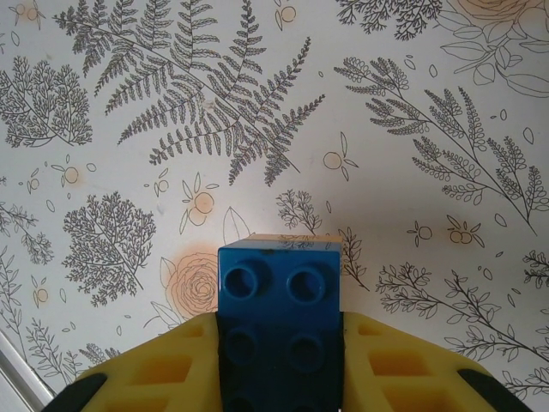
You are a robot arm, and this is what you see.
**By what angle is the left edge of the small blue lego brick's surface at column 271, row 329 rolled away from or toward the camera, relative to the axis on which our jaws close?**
away from the camera by 6°

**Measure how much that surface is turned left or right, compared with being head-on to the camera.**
left by 7°

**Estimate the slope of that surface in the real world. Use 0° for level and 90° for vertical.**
8°

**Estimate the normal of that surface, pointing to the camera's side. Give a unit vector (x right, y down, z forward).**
[-0.11, -0.05, -0.99]

